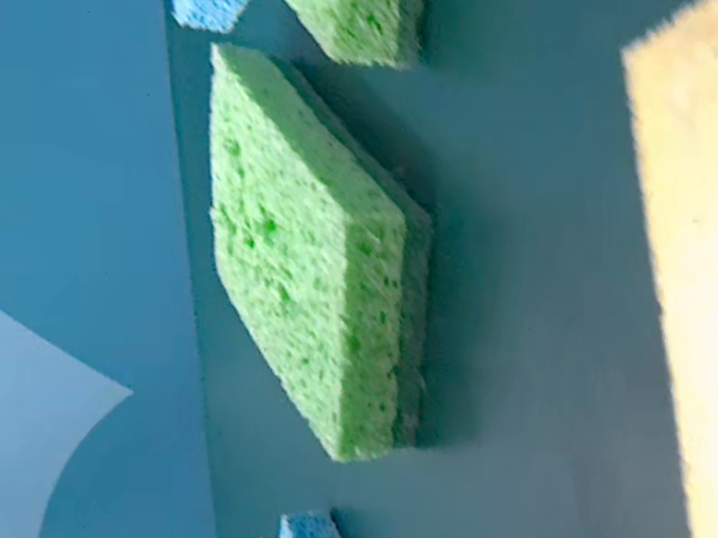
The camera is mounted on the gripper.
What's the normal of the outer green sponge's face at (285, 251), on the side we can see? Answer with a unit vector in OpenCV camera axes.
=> x=-0.95, y=0.02, z=-0.30
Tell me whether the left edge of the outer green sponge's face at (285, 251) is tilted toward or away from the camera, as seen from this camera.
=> Away.
